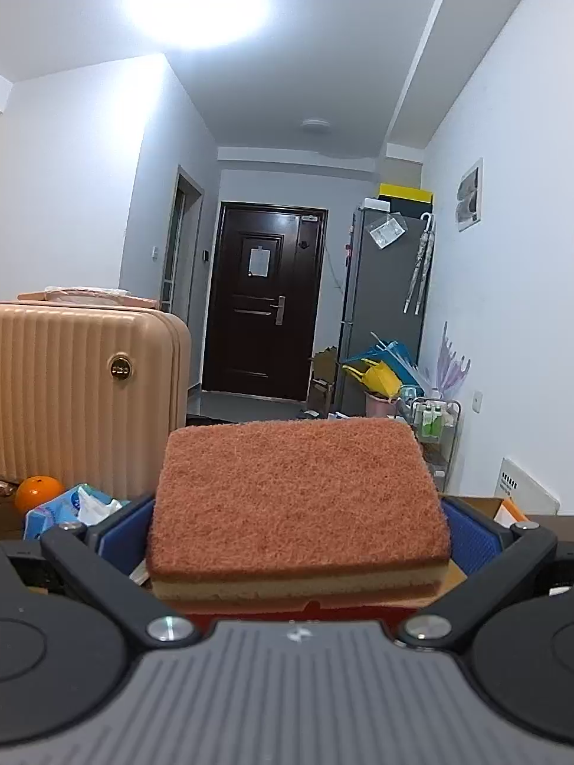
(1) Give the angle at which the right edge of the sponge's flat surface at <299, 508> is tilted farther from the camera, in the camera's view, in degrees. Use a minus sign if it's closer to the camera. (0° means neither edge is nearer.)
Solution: 1
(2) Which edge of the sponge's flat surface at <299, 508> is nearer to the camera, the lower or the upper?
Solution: lower
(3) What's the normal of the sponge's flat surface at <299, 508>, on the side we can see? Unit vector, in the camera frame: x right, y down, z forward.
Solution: [0.00, -0.81, -0.59]
